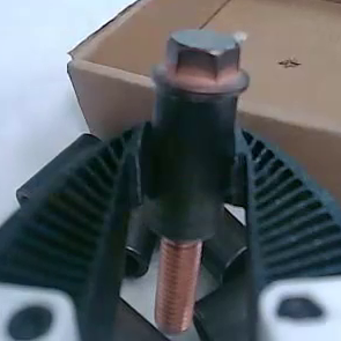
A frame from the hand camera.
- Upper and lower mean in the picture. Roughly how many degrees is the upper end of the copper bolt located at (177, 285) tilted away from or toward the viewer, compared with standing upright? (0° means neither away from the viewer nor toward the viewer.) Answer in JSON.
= {"direction": "away", "degrees": 5}
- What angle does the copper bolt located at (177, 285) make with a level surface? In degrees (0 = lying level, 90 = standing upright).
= 77 degrees.
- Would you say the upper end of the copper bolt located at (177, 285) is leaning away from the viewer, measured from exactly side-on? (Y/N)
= N
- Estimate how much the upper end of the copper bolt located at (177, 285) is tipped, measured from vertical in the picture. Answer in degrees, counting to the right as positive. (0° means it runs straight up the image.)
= 6
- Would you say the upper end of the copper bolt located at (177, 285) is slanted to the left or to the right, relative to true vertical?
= Right.
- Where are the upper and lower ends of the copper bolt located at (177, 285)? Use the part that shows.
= (183, 239) and (172, 335)
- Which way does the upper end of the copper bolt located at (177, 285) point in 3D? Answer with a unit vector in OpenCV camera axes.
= [0.07, -0.78, -0.62]
